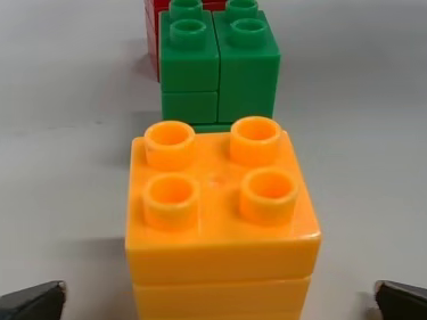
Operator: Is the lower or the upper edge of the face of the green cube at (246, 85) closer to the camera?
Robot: Upper.
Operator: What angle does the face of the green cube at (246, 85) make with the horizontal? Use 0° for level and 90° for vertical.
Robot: 90 deg.
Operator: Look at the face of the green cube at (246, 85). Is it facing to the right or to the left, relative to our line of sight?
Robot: Right.
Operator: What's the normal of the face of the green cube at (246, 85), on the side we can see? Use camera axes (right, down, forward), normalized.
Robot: (0.07, 0.59, -0.81)
